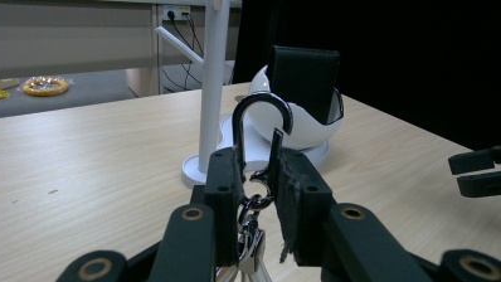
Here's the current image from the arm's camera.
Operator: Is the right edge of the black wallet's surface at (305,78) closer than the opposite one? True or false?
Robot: False.
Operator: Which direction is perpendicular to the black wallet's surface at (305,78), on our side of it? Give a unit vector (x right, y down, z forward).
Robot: [0.34, 0.27, -0.90]
